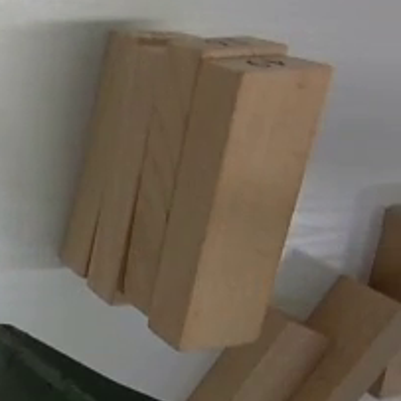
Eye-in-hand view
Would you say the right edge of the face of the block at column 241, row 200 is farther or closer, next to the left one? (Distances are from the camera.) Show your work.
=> Normal (right, down, forward): x=0.58, y=0.35, z=-0.73
Result: Farther.
